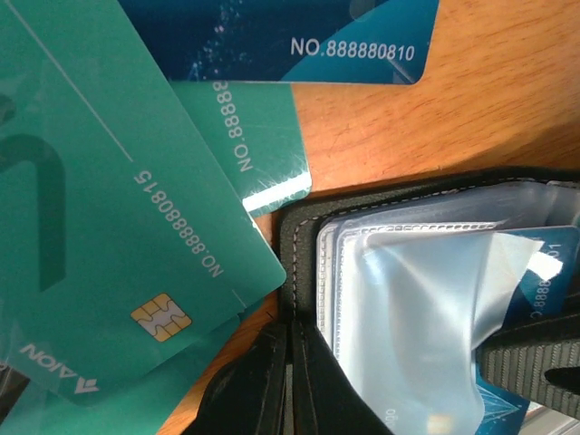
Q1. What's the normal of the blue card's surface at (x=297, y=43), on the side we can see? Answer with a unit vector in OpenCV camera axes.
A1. x=0.37, y=0.44, z=-0.82

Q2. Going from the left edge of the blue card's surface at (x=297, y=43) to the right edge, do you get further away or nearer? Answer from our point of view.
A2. further away

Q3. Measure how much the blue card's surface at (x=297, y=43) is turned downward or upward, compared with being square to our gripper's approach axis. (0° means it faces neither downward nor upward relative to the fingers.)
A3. 2° down

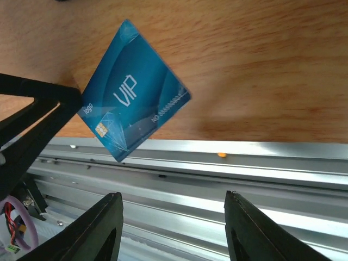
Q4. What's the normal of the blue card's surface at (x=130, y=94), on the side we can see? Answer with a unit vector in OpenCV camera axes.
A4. x=-0.47, y=0.41, z=-0.78

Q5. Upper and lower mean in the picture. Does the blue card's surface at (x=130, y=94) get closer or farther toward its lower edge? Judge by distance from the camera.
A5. farther

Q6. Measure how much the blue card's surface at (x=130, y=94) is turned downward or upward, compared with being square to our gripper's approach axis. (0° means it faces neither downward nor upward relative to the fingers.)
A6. 2° down

